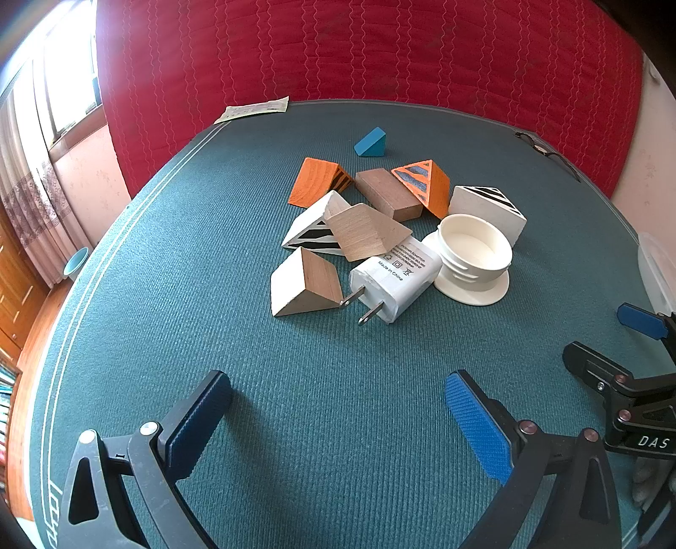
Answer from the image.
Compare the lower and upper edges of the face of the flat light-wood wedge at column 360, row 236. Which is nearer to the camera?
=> upper
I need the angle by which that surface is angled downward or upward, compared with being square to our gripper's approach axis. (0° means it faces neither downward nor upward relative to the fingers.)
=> down by 16 degrees
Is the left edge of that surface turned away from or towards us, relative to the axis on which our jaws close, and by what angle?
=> away by 35 degrees
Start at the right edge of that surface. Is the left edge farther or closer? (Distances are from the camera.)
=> farther
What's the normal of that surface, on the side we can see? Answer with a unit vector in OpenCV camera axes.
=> [-0.57, 0.36, -0.74]
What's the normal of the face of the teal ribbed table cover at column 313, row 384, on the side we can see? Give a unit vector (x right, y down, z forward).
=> [-0.01, -0.65, -0.76]
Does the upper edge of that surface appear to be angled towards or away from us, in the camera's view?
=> away
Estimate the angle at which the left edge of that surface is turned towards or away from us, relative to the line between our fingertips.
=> away by 1 degree
